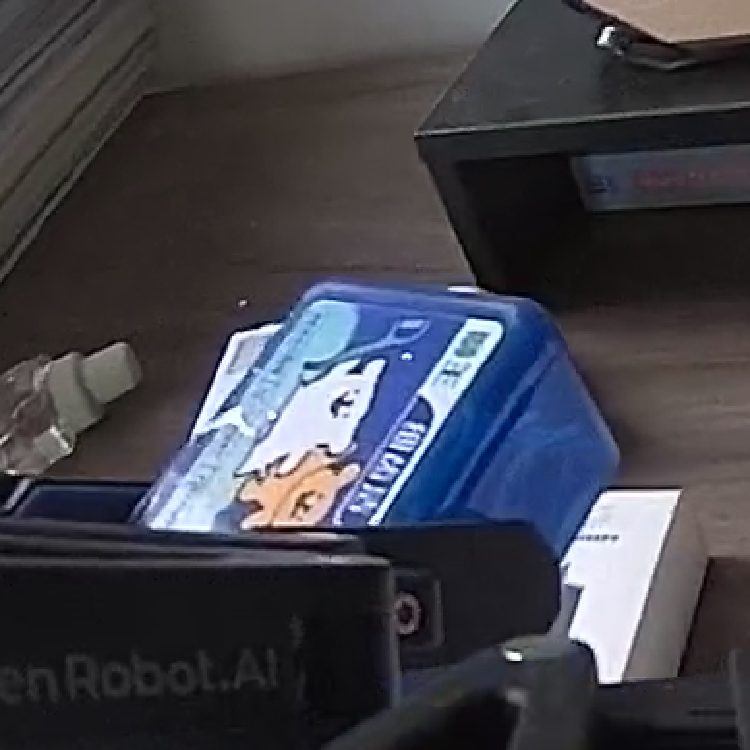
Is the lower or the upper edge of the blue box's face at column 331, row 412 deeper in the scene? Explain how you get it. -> Normal (right, down, forward): (-0.51, -0.67, -0.55)
Result: The upper edge
